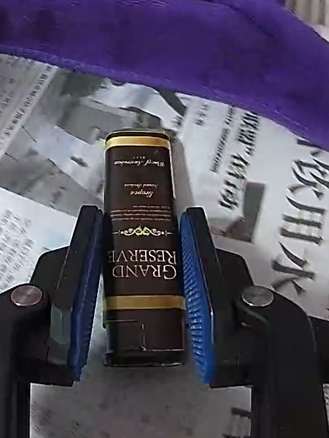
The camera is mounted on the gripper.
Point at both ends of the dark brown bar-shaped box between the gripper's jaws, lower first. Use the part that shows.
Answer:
(145, 366) and (137, 128)
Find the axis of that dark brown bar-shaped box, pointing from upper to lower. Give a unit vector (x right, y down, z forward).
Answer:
x=0.06, y=0.91, z=-0.41
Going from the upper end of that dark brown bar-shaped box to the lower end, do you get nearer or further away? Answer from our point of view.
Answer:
Nearer
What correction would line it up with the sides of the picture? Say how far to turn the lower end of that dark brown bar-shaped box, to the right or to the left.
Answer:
Turn it to the left by 2°
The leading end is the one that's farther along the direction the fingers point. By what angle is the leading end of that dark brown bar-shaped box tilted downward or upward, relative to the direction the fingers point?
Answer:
Upward by 36°
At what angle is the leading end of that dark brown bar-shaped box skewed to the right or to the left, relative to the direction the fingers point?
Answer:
To the left by 2°
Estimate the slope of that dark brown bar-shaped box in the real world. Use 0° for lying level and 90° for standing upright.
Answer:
0°
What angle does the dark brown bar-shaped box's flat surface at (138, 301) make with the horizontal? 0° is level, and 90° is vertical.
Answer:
5°
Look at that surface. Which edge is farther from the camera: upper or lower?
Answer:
The upper edge
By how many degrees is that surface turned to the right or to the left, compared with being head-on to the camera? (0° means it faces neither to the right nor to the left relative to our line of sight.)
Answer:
To the right by 1°
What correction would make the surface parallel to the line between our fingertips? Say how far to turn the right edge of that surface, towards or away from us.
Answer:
Turn it towards us by 2°
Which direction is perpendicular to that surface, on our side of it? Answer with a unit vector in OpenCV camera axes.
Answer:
x=0.08, y=-0.38, z=-0.92
